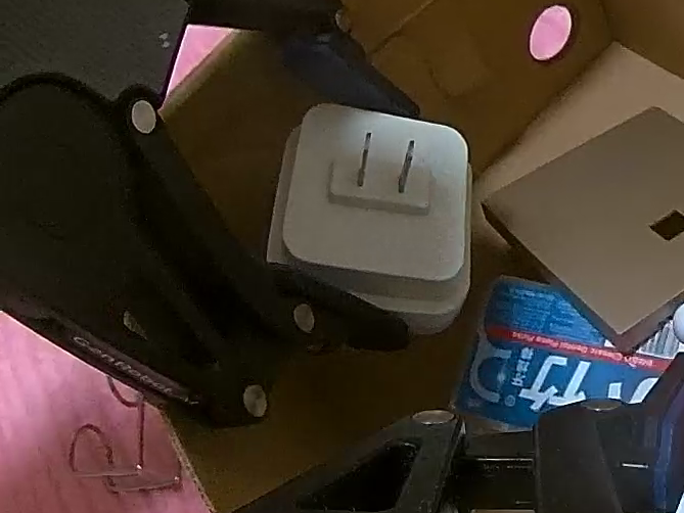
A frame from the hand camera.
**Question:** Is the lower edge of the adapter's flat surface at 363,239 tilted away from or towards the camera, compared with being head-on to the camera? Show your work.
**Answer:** Normal (right, down, forward): x=0.09, y=-0.42, z=-0.90
Result: Towards

